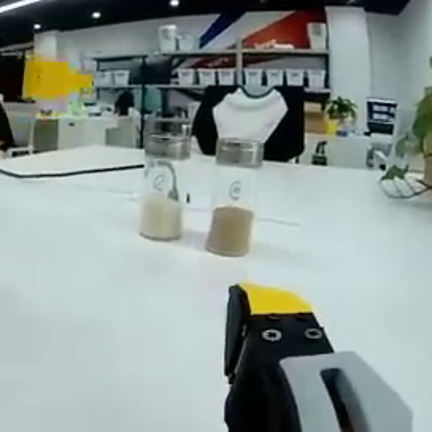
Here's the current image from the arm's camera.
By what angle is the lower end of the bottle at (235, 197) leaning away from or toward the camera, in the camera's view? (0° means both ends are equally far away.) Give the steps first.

Ends: lower (224, 254); upper (242, 139)
Axis, upper to lower (right, down, forward): x=-0.14, y=0.94, z=0.31
Result: 15 degrees away from the camera

